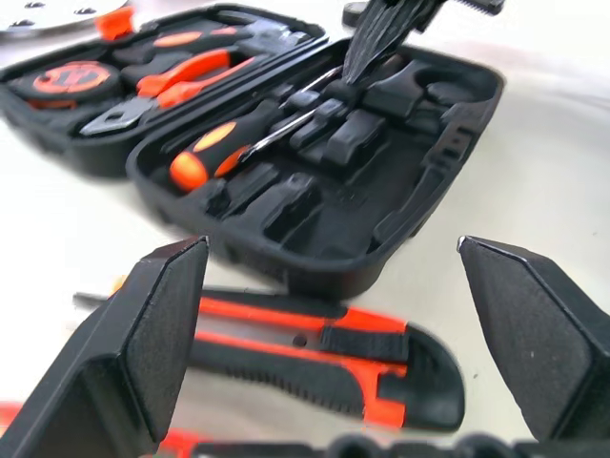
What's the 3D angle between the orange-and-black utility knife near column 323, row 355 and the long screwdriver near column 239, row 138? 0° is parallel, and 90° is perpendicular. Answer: 73°.
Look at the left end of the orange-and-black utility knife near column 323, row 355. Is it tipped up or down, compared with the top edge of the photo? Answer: Up.
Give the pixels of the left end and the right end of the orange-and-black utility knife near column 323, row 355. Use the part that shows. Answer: column 192, row 316 and column 466, row 396
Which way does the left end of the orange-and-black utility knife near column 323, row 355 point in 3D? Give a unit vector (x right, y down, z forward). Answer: (-0.95, -0.20, 0.24)
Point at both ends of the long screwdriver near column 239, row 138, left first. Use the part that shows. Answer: column 174, row 181 and column 305, row 97
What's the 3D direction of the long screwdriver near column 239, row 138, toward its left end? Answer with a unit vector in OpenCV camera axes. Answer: (-0.58, 0.57, -0.58)
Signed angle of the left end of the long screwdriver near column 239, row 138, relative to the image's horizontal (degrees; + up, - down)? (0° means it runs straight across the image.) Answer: -33
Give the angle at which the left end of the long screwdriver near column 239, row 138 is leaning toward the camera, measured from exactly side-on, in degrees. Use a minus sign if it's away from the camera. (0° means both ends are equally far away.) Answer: 38
